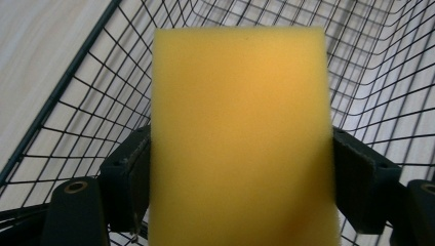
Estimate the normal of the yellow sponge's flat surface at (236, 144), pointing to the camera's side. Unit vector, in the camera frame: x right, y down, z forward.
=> (0.01, -0.09, -1.00)
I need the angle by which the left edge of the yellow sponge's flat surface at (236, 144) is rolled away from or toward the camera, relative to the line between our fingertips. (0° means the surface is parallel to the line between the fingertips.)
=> 1 degree toward
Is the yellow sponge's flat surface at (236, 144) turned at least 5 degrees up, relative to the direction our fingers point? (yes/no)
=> yes
